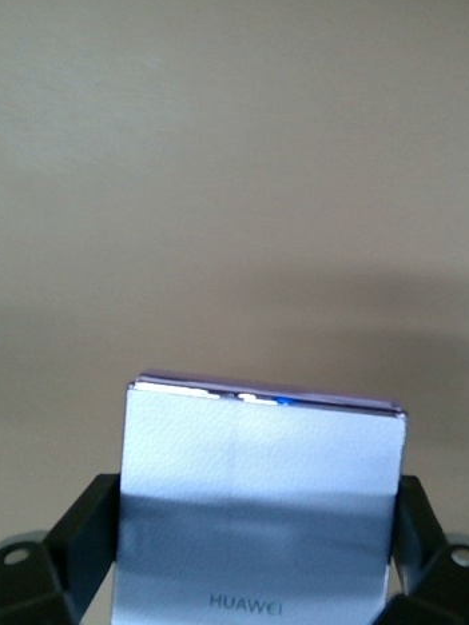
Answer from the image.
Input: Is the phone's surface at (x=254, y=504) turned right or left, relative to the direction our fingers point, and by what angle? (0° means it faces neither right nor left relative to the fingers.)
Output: 3° left
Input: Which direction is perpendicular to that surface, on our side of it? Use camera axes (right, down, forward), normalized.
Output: x=-0.15, y=0.06, z=-0.99
